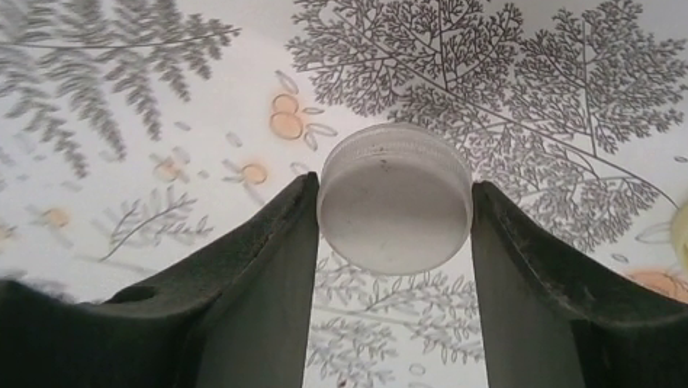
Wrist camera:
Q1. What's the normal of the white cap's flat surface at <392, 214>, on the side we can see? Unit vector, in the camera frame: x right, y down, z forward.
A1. (-0.09, 0.60, -0.80)

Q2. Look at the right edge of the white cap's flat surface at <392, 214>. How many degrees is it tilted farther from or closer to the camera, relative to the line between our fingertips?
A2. 0°

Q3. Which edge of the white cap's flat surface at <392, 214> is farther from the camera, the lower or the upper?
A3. the lower edge

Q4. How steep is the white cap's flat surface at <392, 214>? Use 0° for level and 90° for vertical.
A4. 8°

